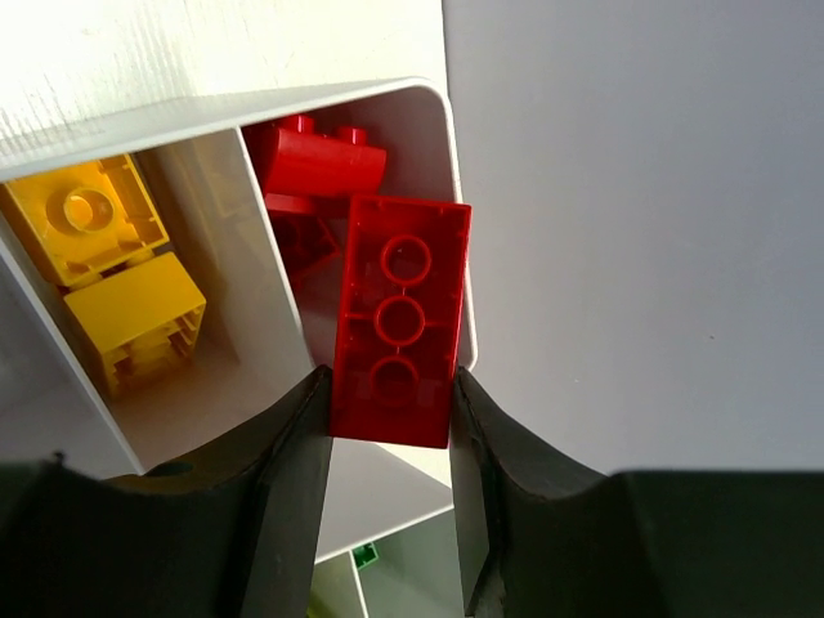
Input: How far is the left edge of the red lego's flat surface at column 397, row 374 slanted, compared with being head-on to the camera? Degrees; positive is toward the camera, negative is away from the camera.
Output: -2
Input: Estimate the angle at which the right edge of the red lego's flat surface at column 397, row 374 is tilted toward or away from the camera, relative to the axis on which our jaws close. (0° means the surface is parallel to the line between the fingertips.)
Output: 0 deg.
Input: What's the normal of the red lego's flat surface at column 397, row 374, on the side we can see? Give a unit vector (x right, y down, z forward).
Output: [-0.01, -0.07, -1.00]
